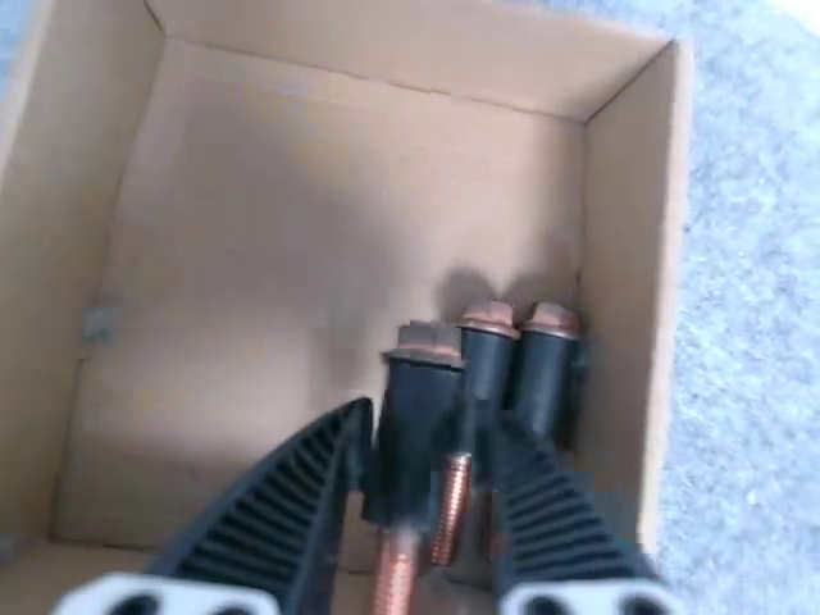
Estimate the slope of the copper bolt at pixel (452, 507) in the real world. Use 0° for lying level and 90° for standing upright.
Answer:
30 degrees
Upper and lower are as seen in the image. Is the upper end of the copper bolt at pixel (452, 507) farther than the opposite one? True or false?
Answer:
false
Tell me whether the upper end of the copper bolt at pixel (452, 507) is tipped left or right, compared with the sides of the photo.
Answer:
right
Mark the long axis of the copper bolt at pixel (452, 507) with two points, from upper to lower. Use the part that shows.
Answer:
(462, 453) and (441, 566)
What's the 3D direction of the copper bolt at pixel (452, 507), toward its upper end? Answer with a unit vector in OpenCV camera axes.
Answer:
x=0.12, y=-0.92, z=-0.37
